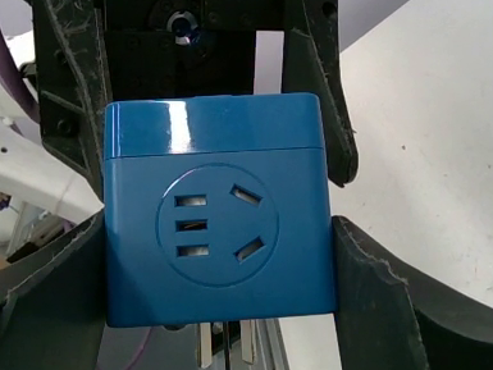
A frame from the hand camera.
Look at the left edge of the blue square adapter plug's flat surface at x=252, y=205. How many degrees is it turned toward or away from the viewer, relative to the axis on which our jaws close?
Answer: toward the viewer by 3 degrees
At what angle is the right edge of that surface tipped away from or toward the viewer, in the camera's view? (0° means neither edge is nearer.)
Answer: away from the viewer by 3 degrees
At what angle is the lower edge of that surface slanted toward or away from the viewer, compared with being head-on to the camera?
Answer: toward the viewer by 6 degrees
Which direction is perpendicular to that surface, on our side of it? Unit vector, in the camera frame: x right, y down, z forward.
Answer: (0.05, -0.14, -0.99)
